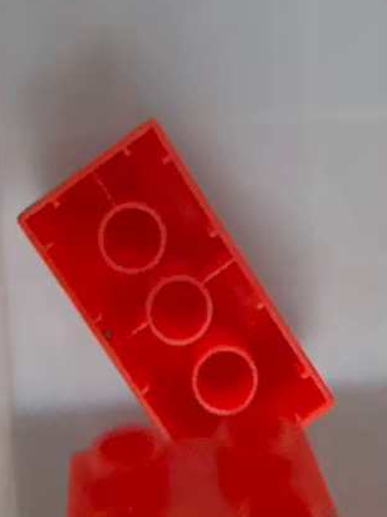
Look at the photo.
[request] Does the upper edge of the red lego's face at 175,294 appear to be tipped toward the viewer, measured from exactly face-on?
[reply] Yes
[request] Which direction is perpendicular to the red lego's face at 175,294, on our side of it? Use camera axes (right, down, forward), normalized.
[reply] x=0.02, y=0.19, z=-0.98
